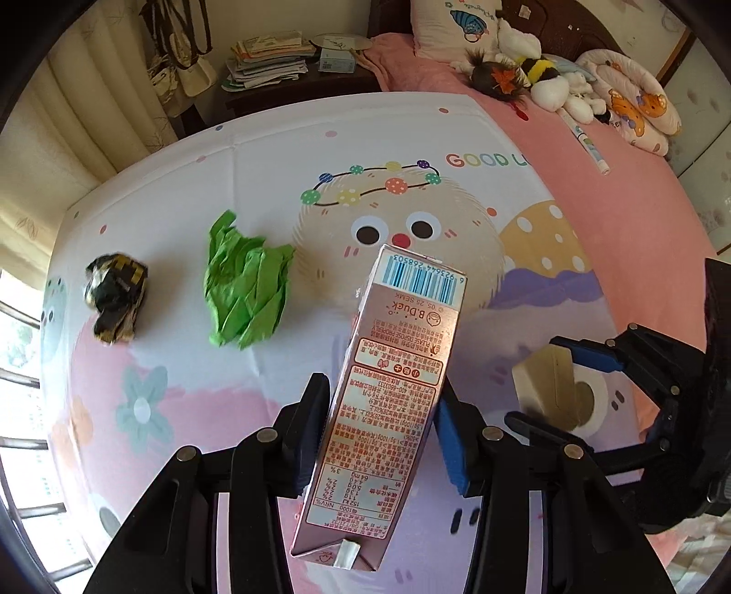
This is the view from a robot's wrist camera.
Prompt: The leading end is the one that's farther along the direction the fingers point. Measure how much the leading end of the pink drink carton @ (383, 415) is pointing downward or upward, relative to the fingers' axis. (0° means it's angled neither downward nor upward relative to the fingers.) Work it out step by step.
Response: Ends: upper (424, 254); lower (335, 570)
Axis, lower to upper (right, down, forward): (0.27, -0.91, 0.30)
Fingers: (0.03, -0.21, 0.98)
Result: 59° upward

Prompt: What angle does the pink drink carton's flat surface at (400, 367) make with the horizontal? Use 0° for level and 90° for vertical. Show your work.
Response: Normal (right, down, forward): (0.06, -0.27, -0.96)
Up: (0.04, -0.36, -0.93)
Result: 5°

